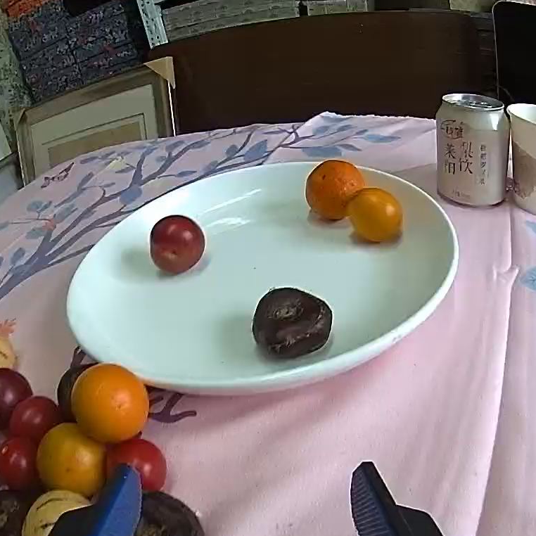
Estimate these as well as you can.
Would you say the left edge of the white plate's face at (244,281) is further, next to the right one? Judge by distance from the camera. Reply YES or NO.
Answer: YES
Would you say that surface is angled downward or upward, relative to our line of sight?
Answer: up
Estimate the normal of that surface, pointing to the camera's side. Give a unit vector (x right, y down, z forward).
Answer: [-0.17, -0.83, -0.54]
